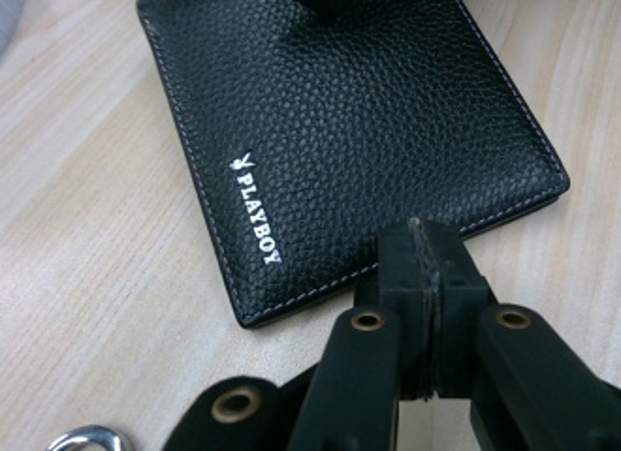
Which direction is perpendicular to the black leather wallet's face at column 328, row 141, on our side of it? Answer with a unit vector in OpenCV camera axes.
[-0.19, -0.34, -0.92]

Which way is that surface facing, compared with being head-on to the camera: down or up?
Up.

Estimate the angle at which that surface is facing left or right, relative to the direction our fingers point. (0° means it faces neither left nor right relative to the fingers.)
Left by 2°.

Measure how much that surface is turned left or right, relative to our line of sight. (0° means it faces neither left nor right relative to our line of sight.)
Left by 10°.

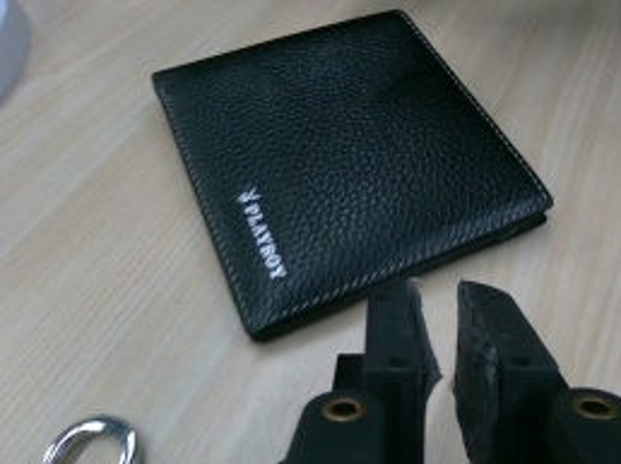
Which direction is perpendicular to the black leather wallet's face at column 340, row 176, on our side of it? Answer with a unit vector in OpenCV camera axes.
[-0.11, -0.60, -0.80]

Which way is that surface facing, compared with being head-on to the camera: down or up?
Up.

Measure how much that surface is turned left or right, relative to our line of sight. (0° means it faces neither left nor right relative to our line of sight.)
Left by 5°.

